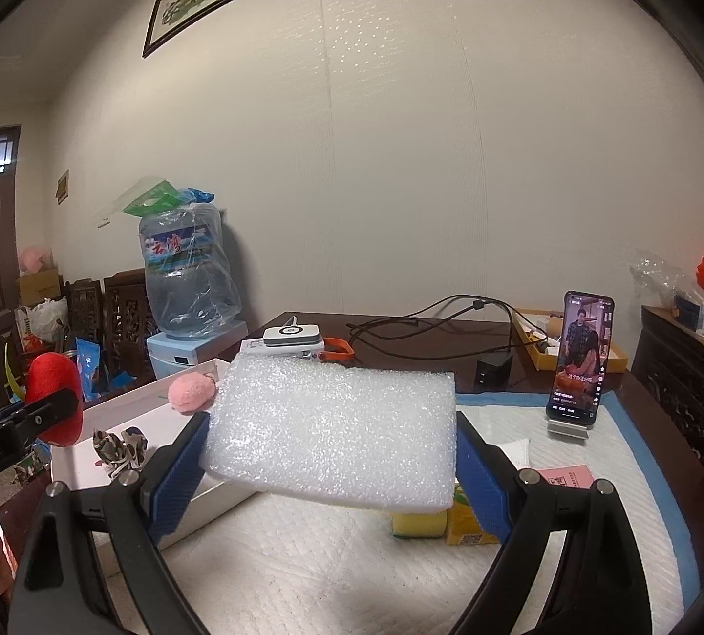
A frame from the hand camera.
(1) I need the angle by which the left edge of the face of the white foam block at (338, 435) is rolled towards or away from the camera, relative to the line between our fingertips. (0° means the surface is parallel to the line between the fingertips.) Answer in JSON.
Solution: {"direction": "away", "degrees": 3}
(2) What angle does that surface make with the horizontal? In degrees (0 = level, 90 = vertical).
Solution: 34 degrees
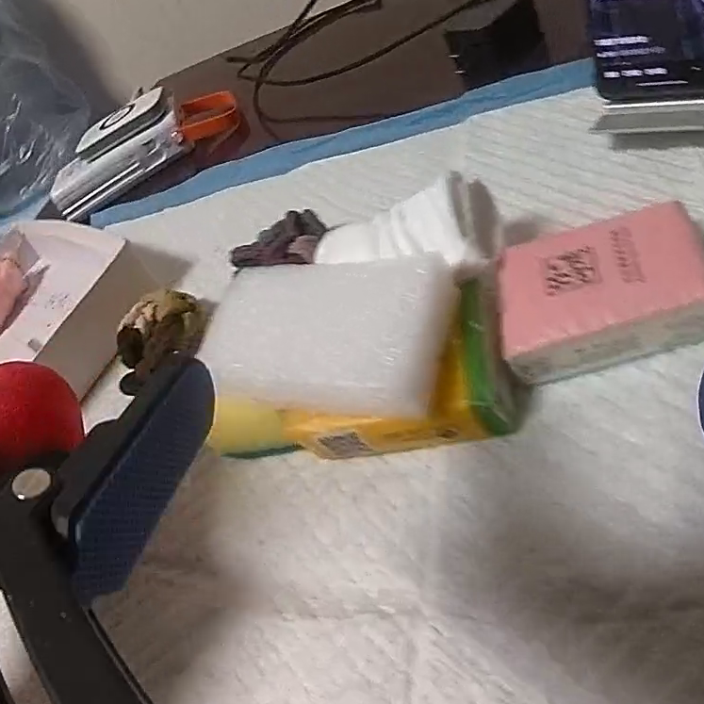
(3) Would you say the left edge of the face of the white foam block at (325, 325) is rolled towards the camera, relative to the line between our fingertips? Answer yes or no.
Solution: No
